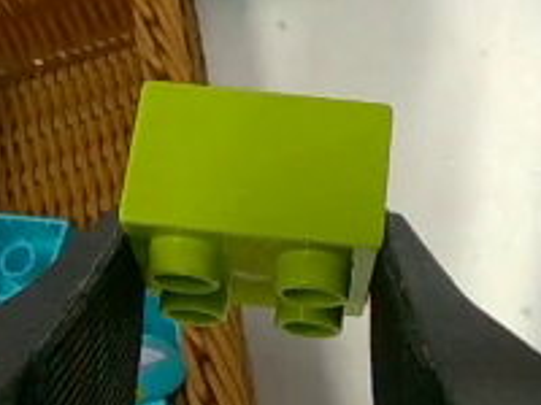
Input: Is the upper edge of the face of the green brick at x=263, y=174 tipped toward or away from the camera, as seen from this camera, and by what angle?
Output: away by 21 degrees
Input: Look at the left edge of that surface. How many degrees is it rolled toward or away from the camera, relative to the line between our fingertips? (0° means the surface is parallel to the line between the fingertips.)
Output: toward by 4 degrees
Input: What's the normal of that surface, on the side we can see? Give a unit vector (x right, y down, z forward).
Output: (0.04, -0.33, -0.94)
